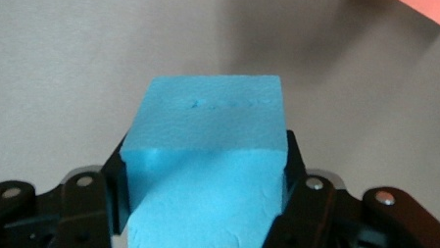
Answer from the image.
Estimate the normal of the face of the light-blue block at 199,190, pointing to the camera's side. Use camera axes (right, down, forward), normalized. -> (-0.03, 0.45, -0.89)
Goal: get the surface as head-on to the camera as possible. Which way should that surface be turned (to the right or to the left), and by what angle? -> Turn it 5° to the right
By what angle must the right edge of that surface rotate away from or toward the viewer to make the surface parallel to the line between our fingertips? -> 0°
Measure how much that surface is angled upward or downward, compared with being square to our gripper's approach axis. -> 6° downward
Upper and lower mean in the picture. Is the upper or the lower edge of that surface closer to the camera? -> The upper edge
